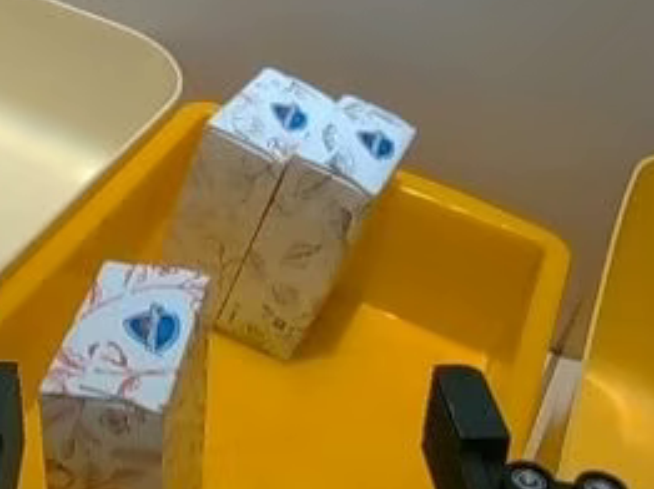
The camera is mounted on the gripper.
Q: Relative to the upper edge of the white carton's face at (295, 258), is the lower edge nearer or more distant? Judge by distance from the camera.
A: more distant
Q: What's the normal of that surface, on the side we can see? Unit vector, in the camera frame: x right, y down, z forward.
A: [-0.30, 0.51, -0.80]
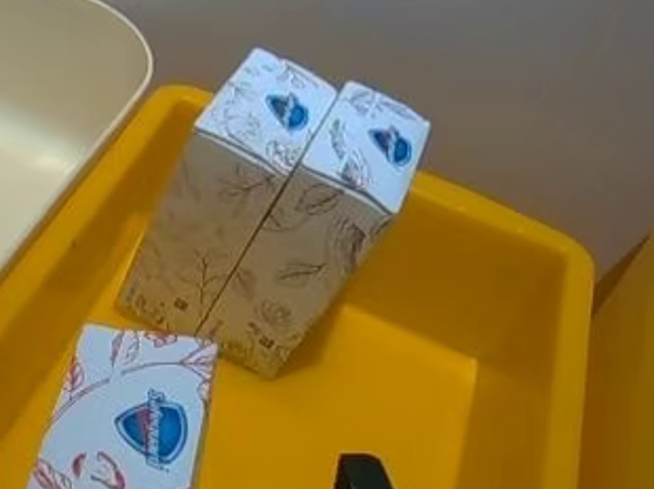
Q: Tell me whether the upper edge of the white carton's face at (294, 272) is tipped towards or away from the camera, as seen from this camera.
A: towards
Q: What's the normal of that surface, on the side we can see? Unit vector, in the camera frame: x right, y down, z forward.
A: [-0.24, 0.58, -0.78]
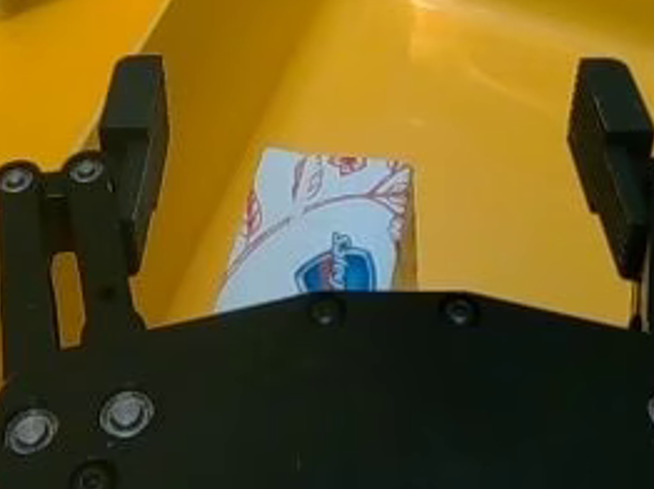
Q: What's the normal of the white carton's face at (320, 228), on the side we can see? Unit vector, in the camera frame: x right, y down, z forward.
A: [0.01, -0.45, -0.89]
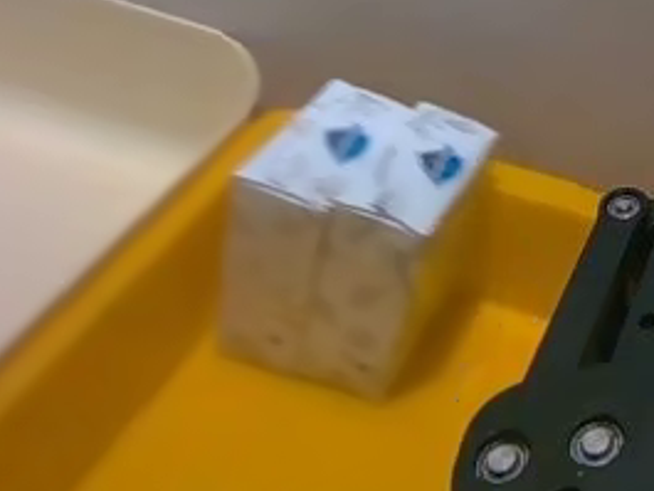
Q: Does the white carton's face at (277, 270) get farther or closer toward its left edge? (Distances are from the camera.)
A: farther
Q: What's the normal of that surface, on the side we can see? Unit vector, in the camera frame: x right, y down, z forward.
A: [-0.44, 0.67, -0.59]
